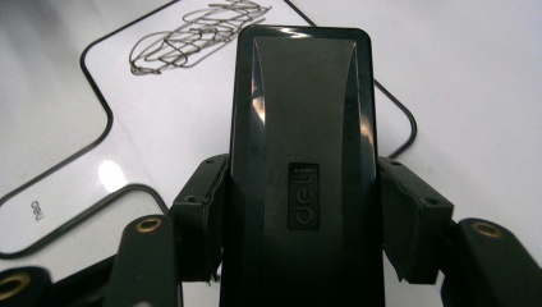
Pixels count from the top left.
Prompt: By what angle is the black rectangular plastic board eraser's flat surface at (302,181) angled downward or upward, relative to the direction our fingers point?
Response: 27° up

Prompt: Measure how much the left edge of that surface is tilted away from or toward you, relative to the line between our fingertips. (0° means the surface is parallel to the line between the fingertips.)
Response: 0°

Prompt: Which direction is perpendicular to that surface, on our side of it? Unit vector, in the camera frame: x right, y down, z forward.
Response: (0.00, -0.16, -0.99)

